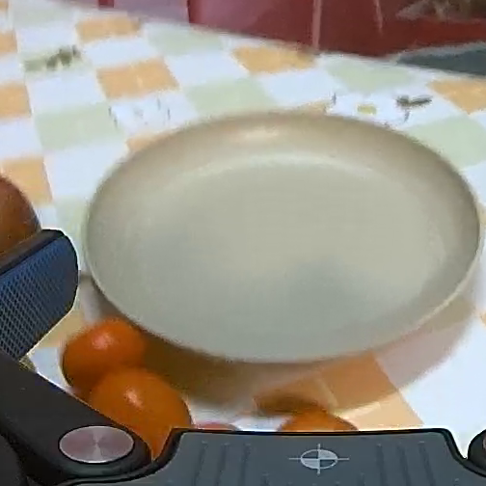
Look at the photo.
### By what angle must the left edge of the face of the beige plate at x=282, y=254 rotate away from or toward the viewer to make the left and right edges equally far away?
Turn it toward the viewer by 2 deg

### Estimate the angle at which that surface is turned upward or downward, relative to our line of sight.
Up by 46 deg

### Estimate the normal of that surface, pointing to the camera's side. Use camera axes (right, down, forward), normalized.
x=-0.05, y=-0.73, z=-0.68

